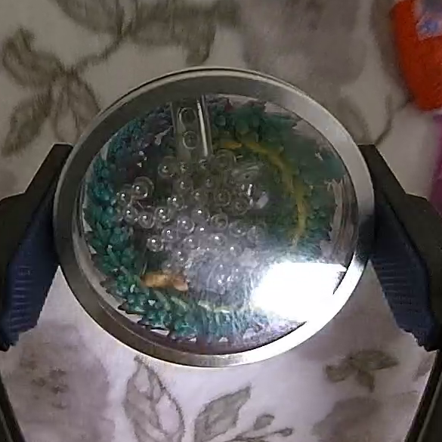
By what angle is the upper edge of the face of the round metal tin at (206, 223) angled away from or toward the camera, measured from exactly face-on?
12° toward the camera
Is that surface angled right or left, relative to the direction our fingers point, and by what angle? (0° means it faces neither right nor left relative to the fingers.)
1° right
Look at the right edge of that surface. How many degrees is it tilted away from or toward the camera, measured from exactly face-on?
1° away from the camera
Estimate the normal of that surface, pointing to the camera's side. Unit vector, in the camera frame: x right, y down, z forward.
[0.05, 0.20, -0.98]
